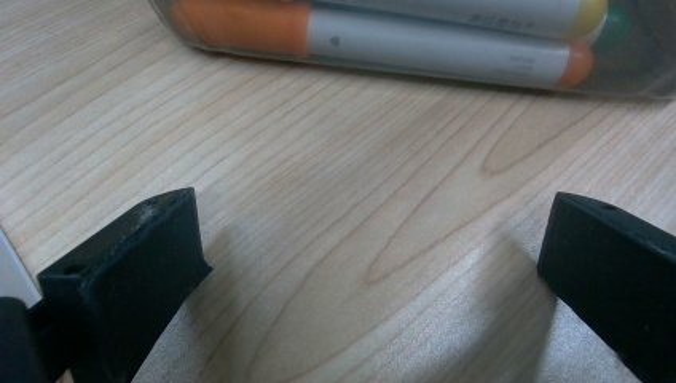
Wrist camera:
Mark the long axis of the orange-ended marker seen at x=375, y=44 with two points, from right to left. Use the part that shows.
x=591, y=68 and x=171, y=23

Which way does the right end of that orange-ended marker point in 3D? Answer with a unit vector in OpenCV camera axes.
[0.99, 0.12, -0.04]

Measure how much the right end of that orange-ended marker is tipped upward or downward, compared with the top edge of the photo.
Downward by 6°.

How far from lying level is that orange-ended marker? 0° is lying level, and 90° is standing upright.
0°.

